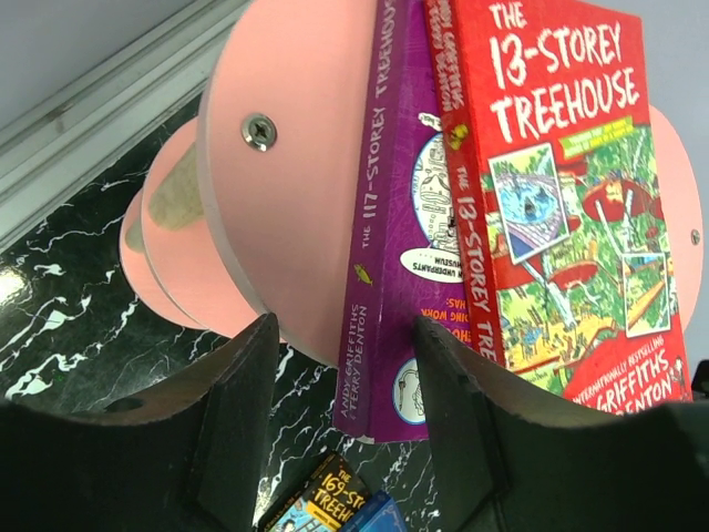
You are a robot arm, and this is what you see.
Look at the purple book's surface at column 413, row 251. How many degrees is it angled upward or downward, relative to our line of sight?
6 degrees upward
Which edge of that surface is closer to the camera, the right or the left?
the left edge
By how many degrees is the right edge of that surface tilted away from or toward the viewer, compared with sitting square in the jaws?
28 degrees away from the viewer
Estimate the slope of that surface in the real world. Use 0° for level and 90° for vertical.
5 degrees
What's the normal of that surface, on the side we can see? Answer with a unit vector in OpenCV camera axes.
x=0.46, y=-0.06, z=-0.88
